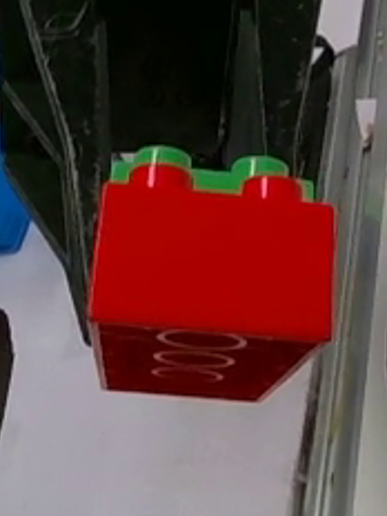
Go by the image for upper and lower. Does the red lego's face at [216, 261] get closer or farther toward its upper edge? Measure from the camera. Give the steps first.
Normal (right, down, forward): x=0.07, y=-0.32, z=-0.94
Result: Farther.

